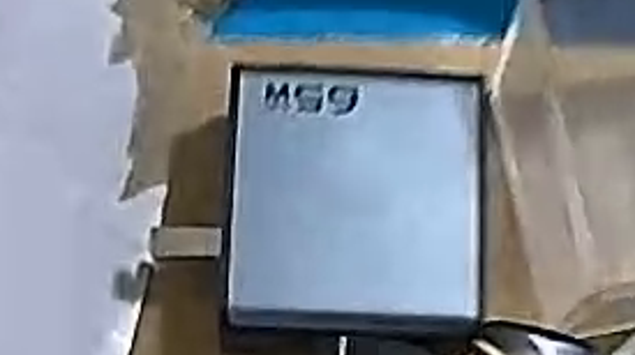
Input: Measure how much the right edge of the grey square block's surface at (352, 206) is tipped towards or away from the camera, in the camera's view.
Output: away from the camera by 2 degrees
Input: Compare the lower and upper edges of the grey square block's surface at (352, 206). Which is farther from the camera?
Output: the upper edge
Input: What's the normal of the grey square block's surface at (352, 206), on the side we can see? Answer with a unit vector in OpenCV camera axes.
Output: [0.01, -0.32, -0.95]
